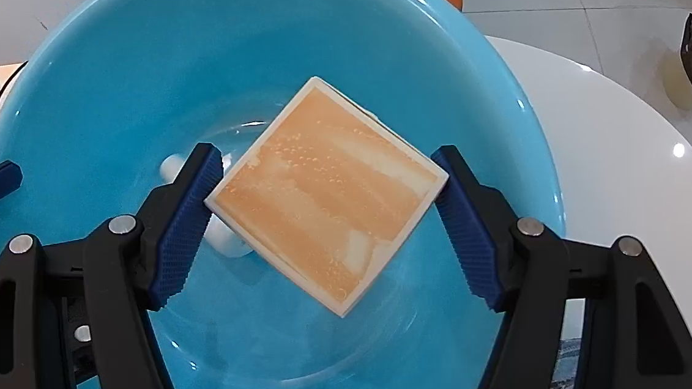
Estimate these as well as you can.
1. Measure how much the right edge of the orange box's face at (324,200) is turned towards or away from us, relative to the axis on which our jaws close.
0°
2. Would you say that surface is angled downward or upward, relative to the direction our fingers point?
up
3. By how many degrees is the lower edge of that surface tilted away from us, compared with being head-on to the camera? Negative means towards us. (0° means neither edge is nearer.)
-6
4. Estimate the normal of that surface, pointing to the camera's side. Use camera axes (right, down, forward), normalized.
(0.07, -0.12, -0.99)
